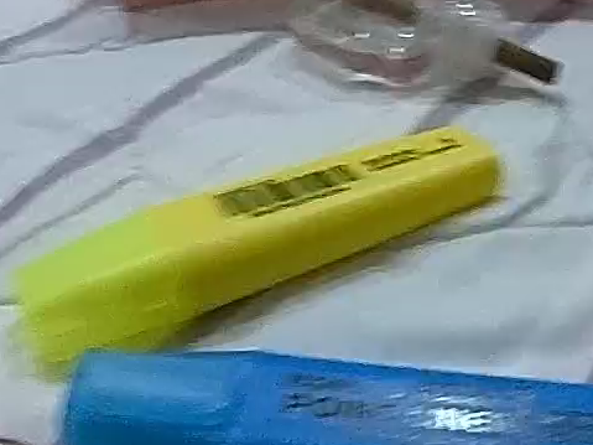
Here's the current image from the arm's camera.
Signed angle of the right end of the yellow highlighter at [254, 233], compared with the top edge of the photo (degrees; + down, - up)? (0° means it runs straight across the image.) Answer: -21
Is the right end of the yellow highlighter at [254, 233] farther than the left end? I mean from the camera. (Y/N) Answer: Y
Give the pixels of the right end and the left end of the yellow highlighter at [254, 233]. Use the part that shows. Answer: [492, 146] and [18, 324]
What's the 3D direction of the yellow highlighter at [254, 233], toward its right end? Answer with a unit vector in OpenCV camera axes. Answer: [0.89, -0.33, 0.30]
